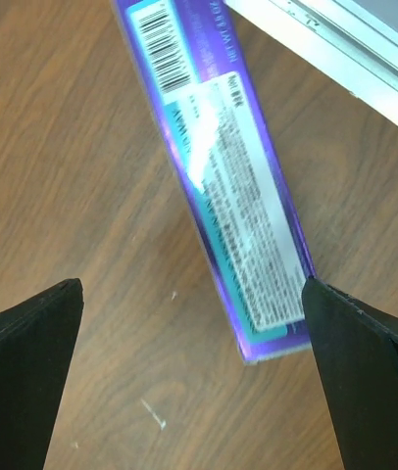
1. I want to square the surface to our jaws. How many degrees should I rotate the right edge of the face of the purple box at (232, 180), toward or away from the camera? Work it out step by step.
Normal (right, down, forward): [-0.08, 0.14, -0.99]
Line between the fingertips: [1.00, 0.00, 0.01]
Result: Turn it away from the camera by 5°.
